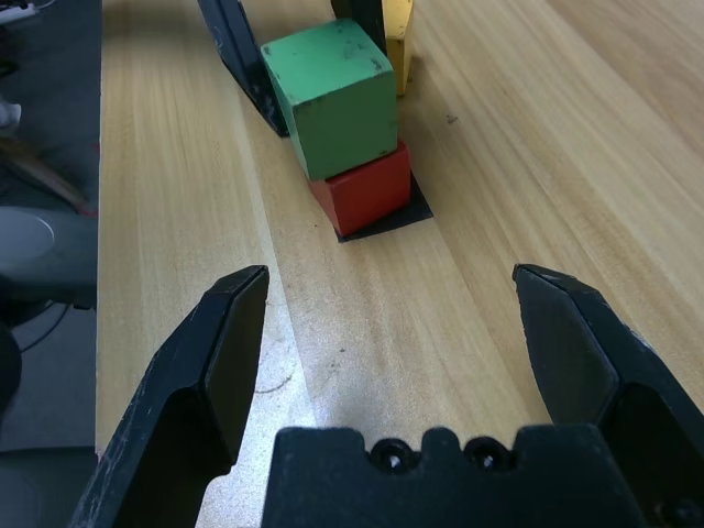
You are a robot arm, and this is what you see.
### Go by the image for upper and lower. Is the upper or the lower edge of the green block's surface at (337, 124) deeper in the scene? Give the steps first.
Normal (right, down, forward): (0.39, 0.76, -0.53)
Result: The lower edge

